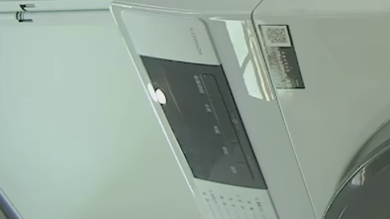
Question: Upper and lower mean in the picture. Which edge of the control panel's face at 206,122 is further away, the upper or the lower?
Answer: lower

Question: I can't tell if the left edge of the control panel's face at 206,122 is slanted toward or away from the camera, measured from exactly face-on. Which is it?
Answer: away

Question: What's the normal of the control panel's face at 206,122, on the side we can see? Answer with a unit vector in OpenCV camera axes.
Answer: (-0.59, 0.60, -0.54)

